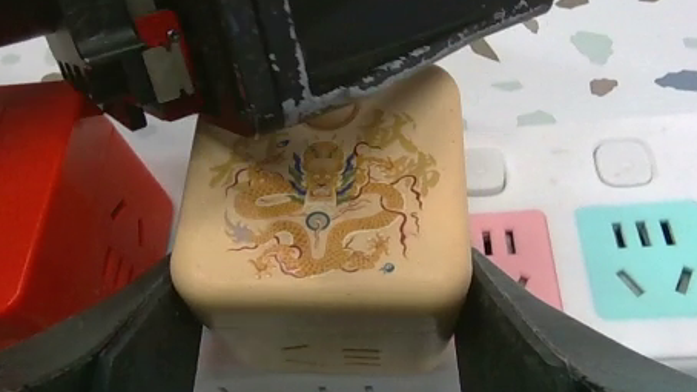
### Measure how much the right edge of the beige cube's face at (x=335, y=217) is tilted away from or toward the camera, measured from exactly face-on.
Toward by 4°

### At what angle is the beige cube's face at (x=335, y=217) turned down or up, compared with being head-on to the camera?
Up by 27°

